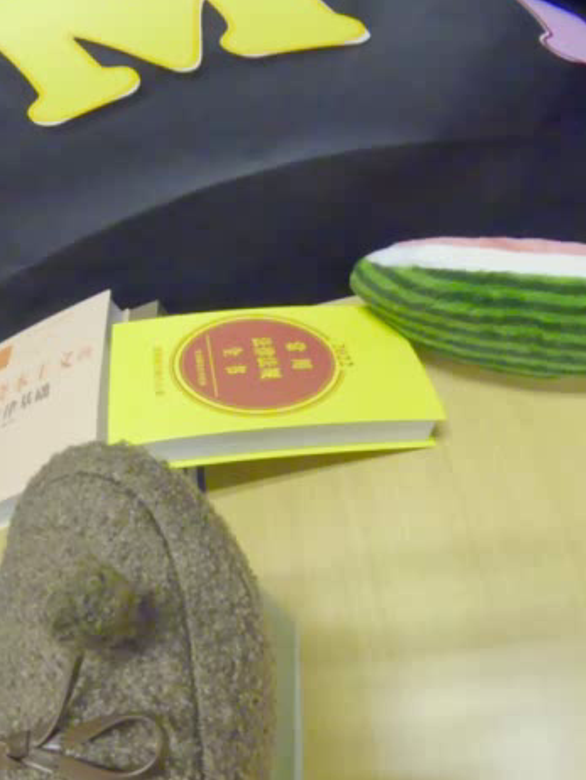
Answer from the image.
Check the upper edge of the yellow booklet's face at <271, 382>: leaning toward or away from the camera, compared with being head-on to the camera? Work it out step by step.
Normal (right, down, forward): x=0.05, y=-0.73, z=-0.68
Result: Away from the camera

